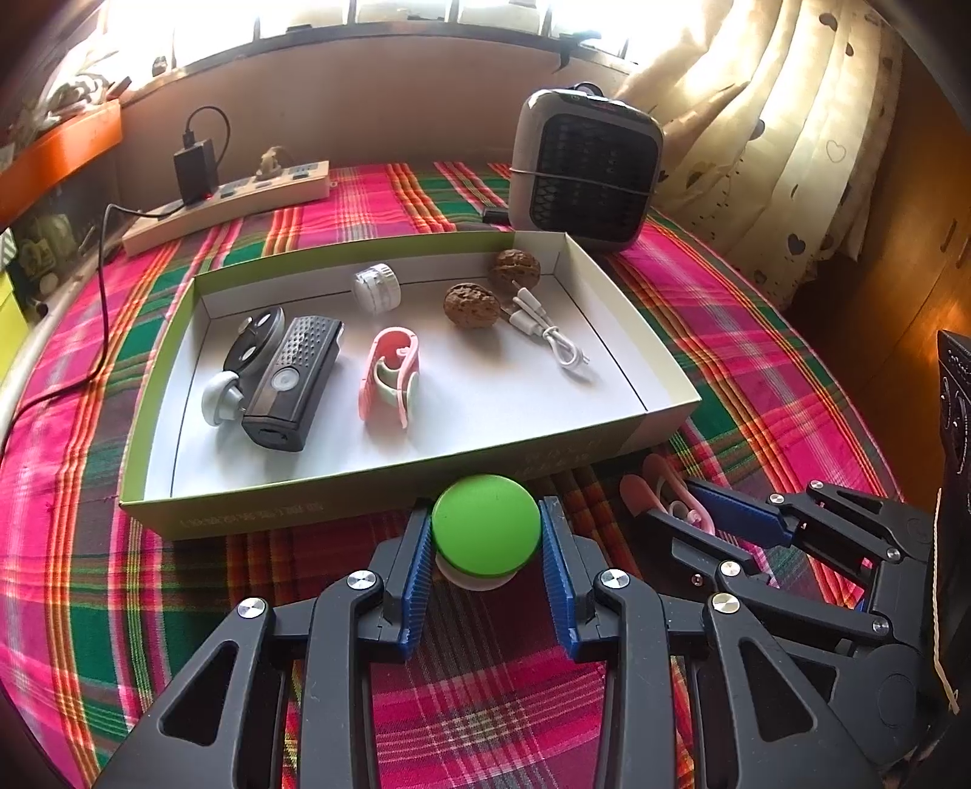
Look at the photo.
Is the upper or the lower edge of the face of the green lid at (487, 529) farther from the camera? the upper edge
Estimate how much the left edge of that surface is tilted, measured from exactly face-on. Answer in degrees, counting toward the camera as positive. 7
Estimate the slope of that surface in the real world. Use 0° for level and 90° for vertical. 2 degrees
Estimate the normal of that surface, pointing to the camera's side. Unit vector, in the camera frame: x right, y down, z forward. x=0.11, y=-0.62, z=-0.78
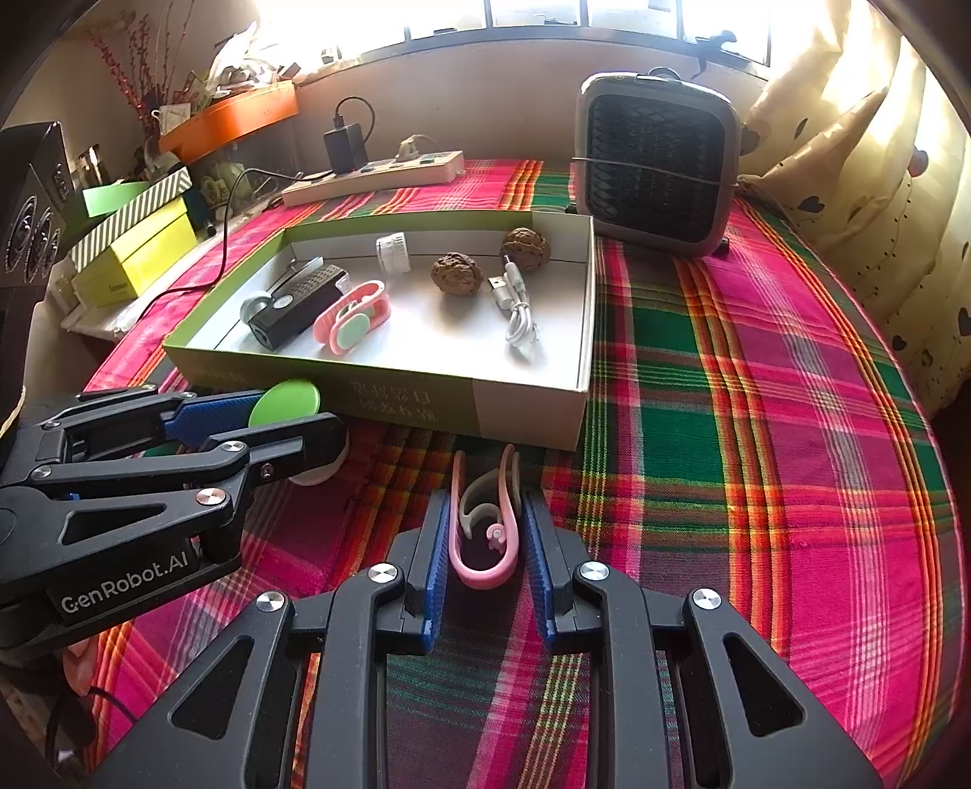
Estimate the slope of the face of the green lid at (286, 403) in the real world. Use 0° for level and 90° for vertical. 1 degree
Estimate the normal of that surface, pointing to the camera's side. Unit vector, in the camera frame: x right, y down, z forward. x=-0.07, y=-0.64, z=-0.76
